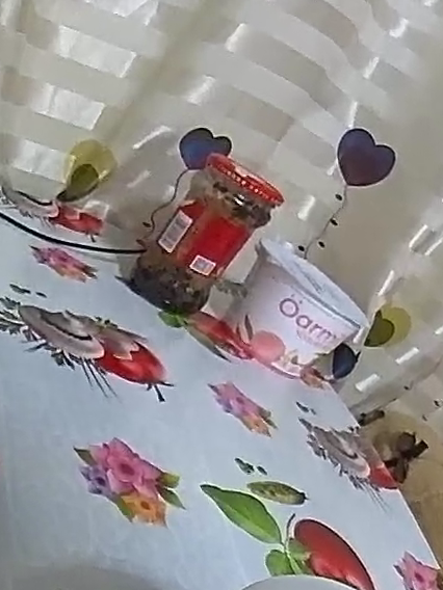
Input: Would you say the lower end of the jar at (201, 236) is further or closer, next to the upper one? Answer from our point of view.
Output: Further.
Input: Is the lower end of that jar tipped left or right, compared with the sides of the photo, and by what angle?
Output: 35 deg left.
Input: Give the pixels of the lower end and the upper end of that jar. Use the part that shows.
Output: (155, 305) and (249, 169)
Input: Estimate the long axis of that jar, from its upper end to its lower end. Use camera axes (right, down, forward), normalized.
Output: [-0.55, 0.79, 0.27]
